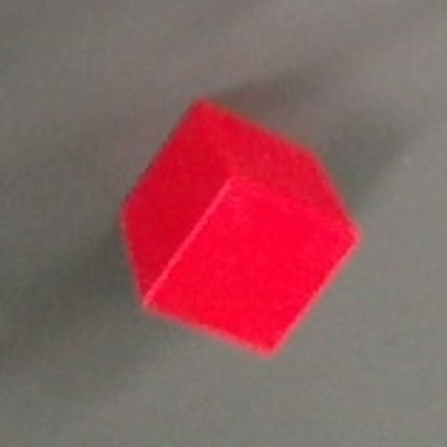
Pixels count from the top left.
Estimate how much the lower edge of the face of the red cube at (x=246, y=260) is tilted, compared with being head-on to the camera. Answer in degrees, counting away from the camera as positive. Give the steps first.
Normal (right, down, forward): (0.22, 0.53, -0.82)
Result: 35
